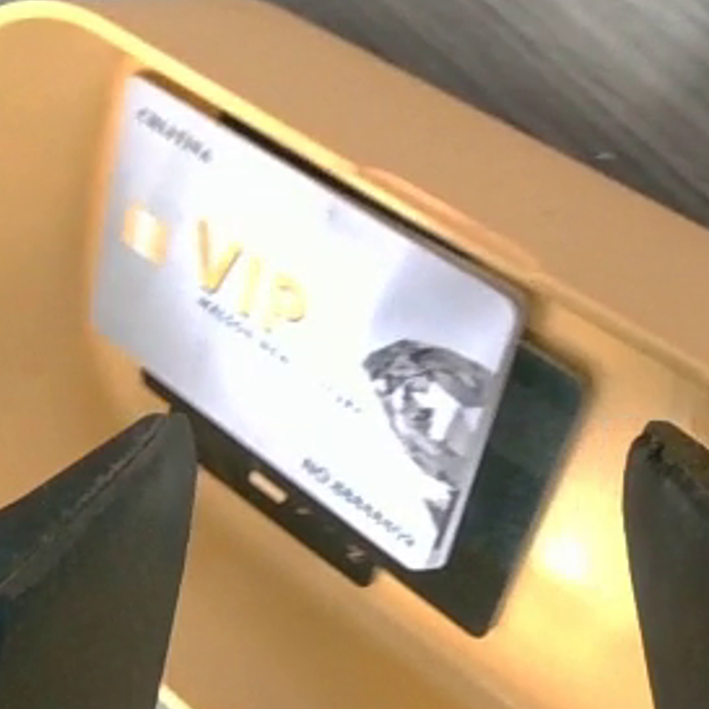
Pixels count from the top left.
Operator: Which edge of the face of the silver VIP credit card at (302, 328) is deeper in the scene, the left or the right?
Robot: Left
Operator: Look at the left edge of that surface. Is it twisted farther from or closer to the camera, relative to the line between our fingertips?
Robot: Farther
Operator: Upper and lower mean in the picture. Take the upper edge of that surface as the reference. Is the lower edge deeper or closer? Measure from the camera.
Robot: Deeper
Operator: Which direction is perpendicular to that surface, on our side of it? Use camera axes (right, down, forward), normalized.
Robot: x=-0.64, y=0.29, z=-0.71
